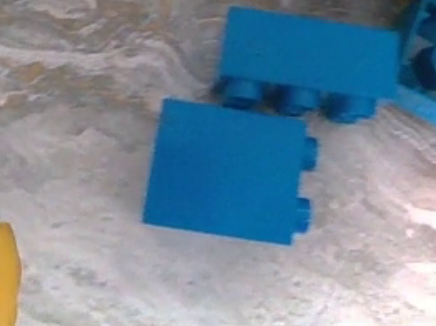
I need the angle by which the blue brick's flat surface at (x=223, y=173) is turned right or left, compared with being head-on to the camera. 5° right
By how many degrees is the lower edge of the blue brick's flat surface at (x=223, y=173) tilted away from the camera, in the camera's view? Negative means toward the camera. -1
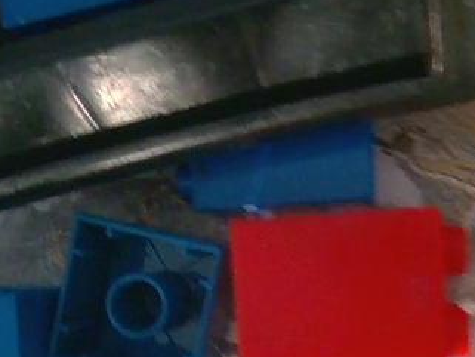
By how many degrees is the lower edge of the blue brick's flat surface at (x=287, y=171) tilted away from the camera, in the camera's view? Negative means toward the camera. -5
